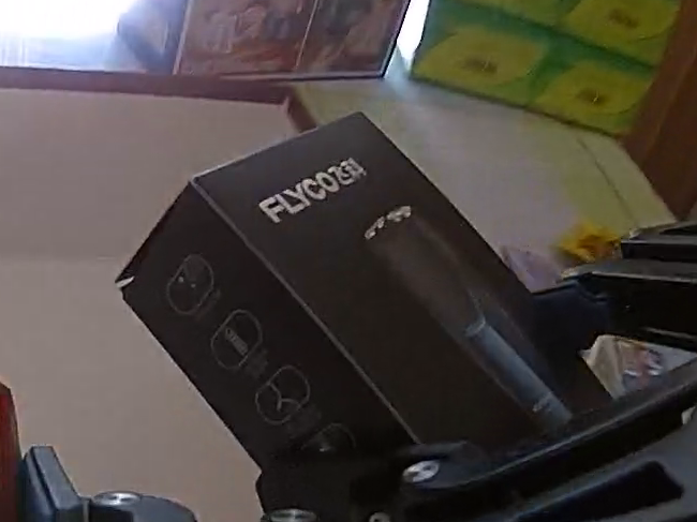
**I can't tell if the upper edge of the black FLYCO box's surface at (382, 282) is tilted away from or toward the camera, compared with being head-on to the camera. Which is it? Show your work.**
Normal (right, down, forward): [0.48, -0.58, -0.66]
Result: away

